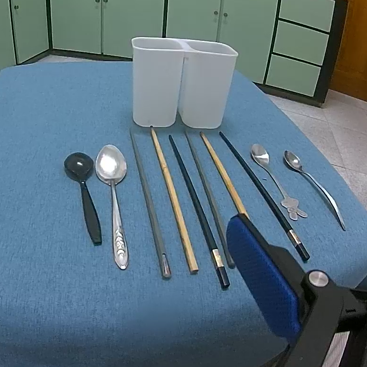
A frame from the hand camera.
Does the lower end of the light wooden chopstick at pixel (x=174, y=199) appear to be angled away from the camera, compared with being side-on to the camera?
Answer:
nope
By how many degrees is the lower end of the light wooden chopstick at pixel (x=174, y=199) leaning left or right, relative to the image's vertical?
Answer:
16 deg right
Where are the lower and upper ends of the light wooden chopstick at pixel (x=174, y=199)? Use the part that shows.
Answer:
(x=194, y=273) and (x=151, y=126)
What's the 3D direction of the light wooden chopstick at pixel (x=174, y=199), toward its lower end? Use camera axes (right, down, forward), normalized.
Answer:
(0.25, 0.68, -0.69)
